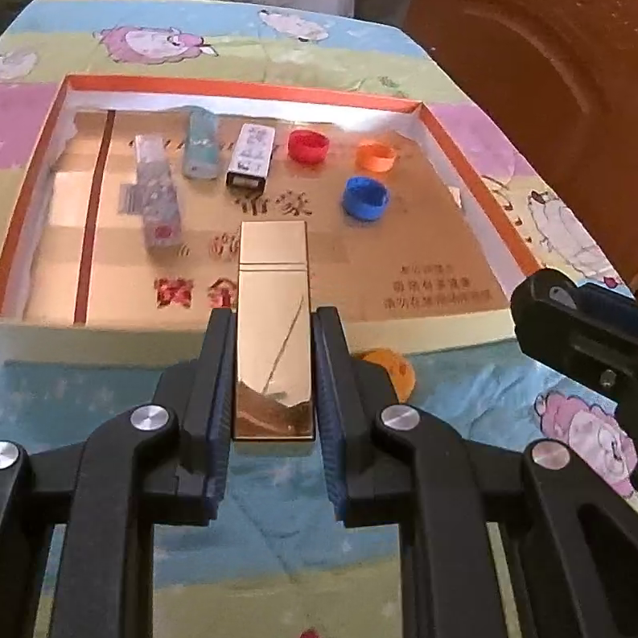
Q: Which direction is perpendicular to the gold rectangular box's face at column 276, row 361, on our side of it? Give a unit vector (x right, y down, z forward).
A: (0.13, -0.36, -0.93)
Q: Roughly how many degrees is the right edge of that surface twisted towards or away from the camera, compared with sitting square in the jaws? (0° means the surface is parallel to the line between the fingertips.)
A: 2 deg away.
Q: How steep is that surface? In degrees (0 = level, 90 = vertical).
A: 18 deg.
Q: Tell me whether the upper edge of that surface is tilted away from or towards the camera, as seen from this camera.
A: Away.
